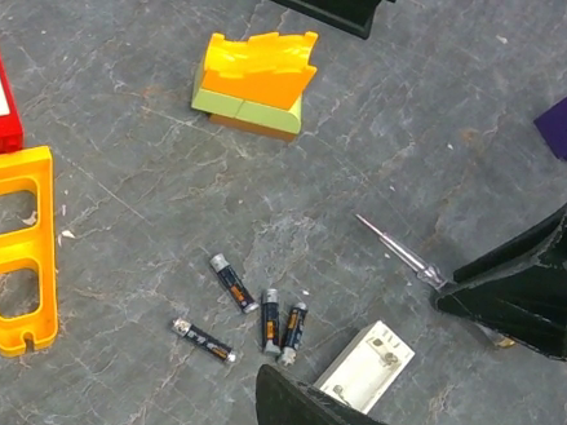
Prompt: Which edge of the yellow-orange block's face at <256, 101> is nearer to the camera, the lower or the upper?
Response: upper

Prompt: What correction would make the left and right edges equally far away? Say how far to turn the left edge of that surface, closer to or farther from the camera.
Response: turn it 1 degree closer to the camera

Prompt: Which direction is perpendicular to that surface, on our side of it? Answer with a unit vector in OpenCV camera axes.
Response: (-0.01, 0.83, -0.55)

